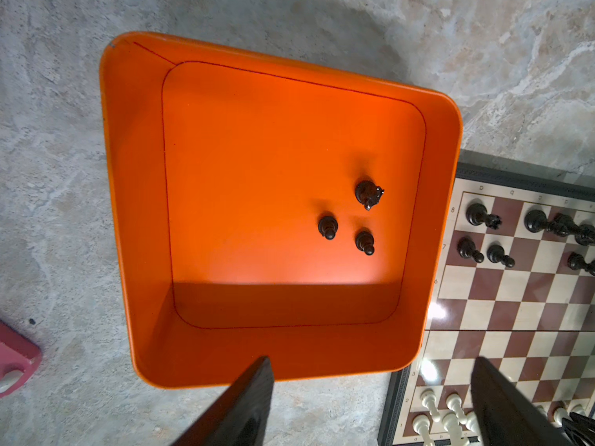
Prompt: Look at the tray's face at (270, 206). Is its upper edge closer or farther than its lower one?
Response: Closer.

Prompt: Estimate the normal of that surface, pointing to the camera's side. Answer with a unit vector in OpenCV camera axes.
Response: (-0.03, 0.29, -0.96)

